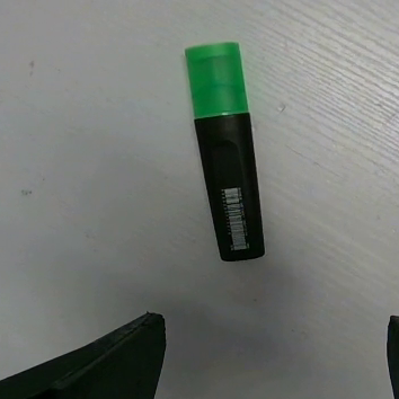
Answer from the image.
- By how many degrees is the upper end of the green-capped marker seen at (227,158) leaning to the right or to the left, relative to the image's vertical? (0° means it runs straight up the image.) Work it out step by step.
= Ends: upper (208,44); lower (244,259)
Result: 9° left
